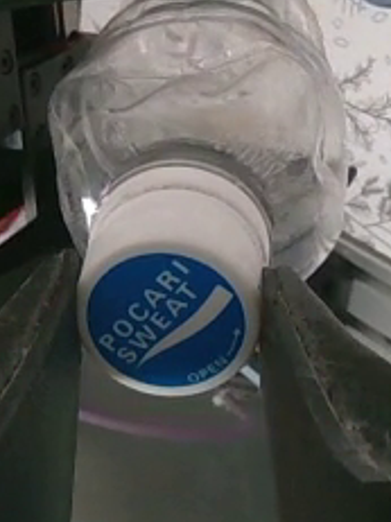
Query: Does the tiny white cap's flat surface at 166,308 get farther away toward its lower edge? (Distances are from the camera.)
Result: Yes
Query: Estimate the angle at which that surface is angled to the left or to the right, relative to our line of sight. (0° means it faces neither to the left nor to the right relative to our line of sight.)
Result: 8° to the left
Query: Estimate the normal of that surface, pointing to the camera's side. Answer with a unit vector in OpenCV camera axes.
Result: (-0.09, 0.45, -0.89)
